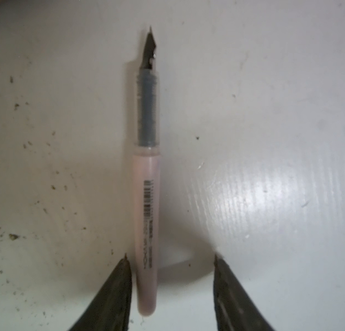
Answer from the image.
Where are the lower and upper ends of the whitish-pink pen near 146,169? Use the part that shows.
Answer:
146,315 and 147,27
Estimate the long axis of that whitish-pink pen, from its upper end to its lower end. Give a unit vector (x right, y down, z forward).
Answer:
(-0.03, 0.98, 0.20)
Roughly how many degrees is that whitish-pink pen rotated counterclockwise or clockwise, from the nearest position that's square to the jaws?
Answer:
2° clockwise.
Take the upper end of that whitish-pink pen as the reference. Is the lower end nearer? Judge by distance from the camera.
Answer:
No.
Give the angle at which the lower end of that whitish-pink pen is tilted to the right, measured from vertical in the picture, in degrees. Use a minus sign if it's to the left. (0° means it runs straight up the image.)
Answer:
0
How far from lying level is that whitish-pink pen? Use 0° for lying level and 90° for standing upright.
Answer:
2°.
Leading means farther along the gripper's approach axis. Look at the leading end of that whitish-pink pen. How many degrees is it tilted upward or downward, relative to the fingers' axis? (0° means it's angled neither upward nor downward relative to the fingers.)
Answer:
75° upward.
